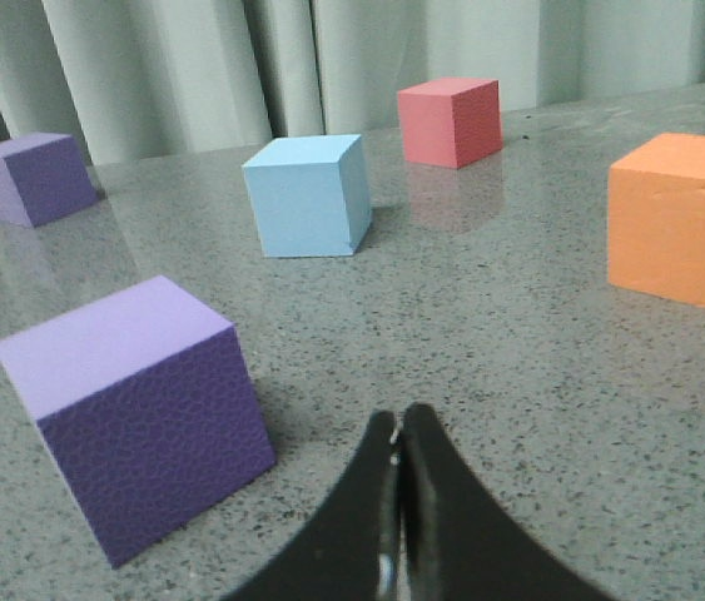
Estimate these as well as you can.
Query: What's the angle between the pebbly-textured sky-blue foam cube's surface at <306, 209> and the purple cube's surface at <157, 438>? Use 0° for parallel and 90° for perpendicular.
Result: 52°.
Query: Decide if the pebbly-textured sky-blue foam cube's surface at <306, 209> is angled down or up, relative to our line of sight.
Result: Down.
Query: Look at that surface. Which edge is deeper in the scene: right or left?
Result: Left.
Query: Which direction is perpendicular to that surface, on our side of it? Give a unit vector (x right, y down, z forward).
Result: (-0.24, 0.50, -0.83)
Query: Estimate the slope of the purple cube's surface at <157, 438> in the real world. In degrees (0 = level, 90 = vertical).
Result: 88°.
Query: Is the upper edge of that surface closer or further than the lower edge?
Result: Closer.
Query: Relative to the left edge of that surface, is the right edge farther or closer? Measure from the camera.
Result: Farther.
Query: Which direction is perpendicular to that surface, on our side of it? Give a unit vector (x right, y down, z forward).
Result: (0.60, 0.27, -0.76)
